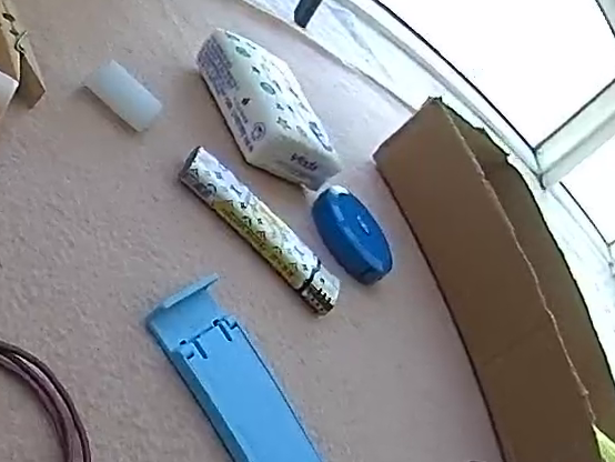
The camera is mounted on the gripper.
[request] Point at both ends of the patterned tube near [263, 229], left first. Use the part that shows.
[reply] [187, 159] and [334, 305]
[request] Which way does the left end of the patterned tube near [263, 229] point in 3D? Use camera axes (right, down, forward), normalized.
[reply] x=-0.69, y=-0.68, z=-0.26
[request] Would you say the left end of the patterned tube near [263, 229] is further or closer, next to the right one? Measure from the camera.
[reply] Closer.
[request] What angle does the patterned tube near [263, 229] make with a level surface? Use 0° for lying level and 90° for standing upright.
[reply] 0°.
